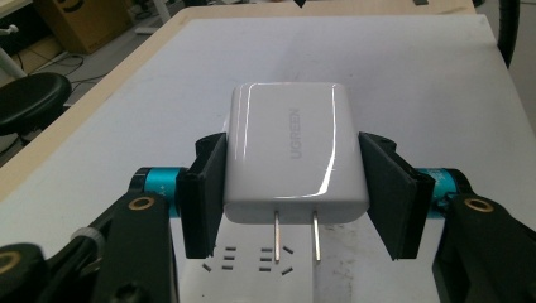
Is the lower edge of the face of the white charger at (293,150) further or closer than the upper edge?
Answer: Closer
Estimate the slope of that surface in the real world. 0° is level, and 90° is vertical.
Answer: 13°
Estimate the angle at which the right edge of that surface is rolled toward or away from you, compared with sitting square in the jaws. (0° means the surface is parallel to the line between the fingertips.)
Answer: Toward by 2°
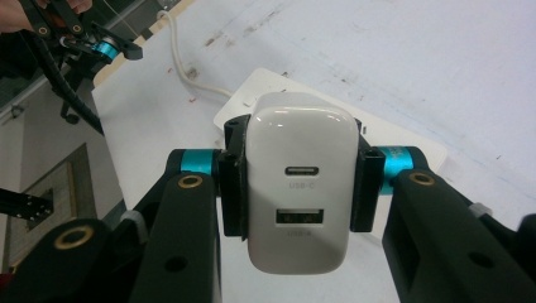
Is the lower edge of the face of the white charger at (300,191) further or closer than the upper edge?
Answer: Further
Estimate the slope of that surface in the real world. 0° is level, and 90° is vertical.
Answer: 46°
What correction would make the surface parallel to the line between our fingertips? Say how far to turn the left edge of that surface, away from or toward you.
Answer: Turn it toward me by 2°
